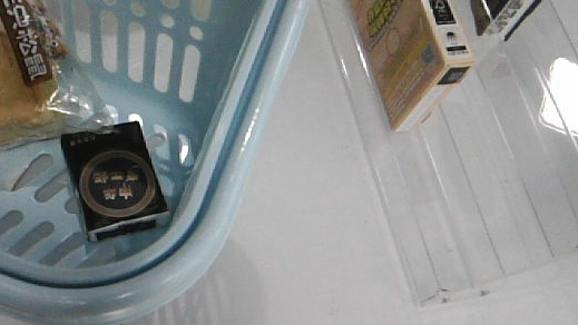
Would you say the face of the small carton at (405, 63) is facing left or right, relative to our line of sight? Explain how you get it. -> Normal (right, down, forward): x=-0.93, y=0.13, z=-0.35
Result: left
